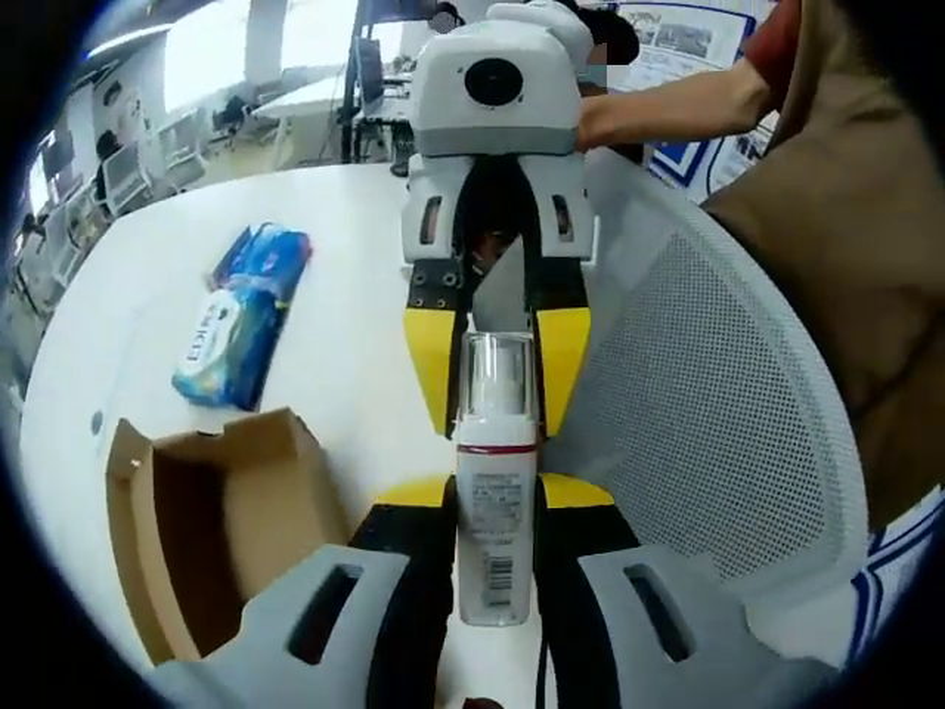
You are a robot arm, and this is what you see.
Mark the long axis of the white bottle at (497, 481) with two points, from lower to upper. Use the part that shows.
(493, 625) and (499, 333)
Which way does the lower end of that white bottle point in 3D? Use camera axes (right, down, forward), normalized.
(-0.02, 0.99, -0.16)
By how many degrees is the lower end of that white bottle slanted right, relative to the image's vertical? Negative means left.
-1
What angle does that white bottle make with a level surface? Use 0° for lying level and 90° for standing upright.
27°
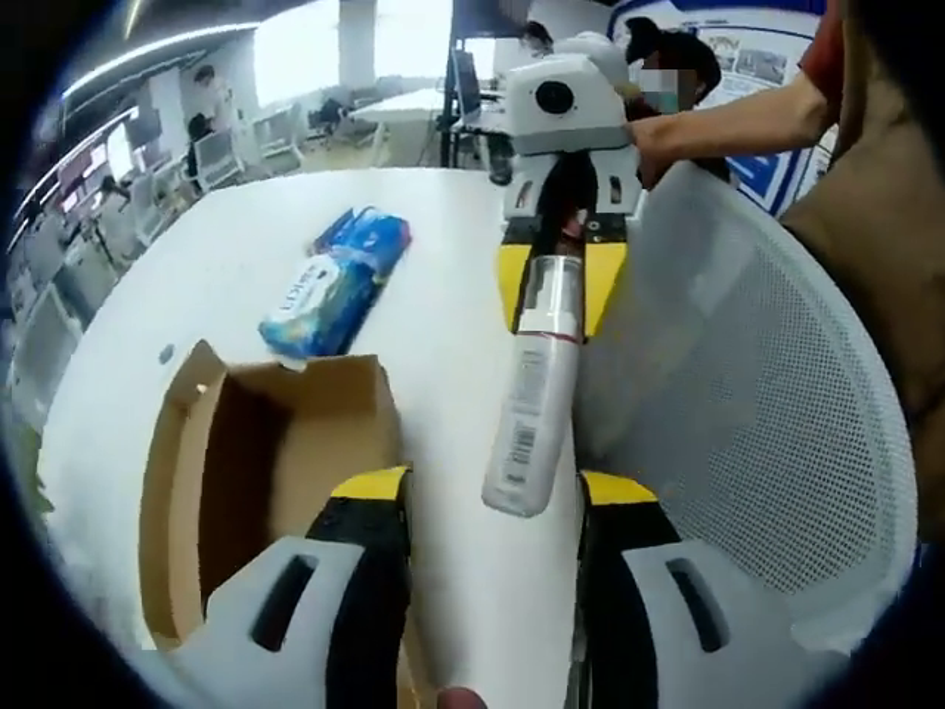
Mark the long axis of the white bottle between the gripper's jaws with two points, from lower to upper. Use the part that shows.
(513, 515) and (560, 255)
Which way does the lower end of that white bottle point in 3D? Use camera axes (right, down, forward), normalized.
(-0.21, 0.96, -0.17)
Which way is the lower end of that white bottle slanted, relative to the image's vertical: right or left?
left
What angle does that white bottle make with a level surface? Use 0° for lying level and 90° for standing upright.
27°
